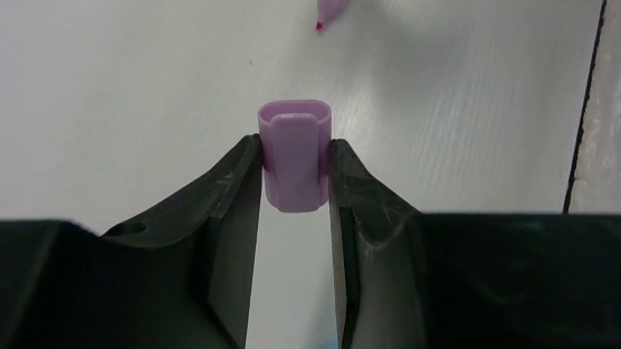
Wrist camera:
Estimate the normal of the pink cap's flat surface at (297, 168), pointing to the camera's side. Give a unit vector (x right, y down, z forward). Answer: x=0.01, y=0.67, z=-0.74
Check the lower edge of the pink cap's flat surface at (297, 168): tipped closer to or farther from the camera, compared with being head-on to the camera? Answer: farther
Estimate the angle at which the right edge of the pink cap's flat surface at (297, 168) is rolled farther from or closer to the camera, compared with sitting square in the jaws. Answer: 1° farther
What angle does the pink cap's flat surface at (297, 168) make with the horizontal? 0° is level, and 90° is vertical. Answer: 48°
